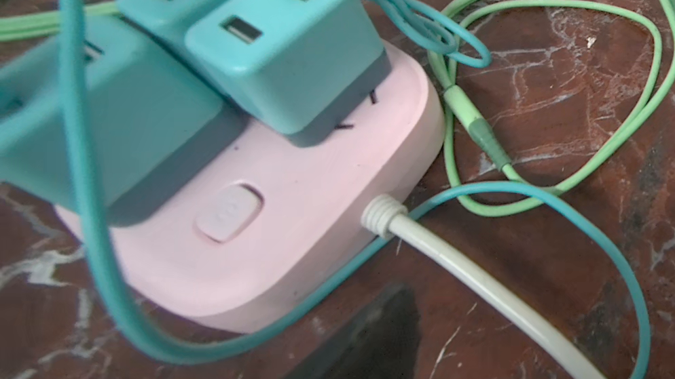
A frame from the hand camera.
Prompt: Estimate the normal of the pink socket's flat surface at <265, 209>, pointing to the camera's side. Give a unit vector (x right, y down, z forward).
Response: [-0.41, -0.39, -0.83]

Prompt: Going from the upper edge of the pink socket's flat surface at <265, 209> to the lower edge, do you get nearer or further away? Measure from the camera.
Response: nearer

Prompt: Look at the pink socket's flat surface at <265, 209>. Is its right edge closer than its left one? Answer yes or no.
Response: yes

